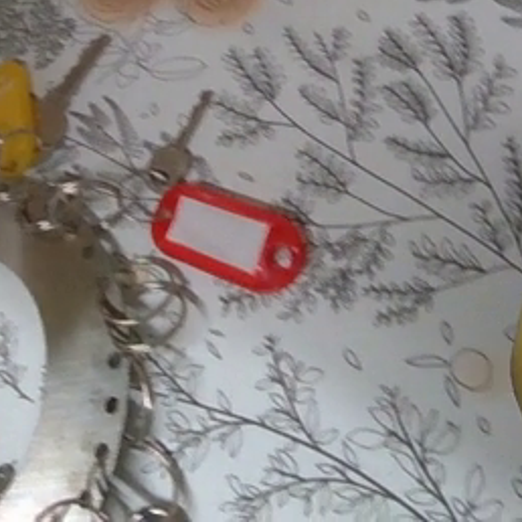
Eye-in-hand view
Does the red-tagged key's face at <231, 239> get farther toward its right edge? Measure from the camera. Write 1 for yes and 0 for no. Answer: 0
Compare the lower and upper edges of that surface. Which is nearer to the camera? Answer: The lower edge
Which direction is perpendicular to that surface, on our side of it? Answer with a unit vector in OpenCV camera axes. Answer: [-0.32, -0.23, -0.92]
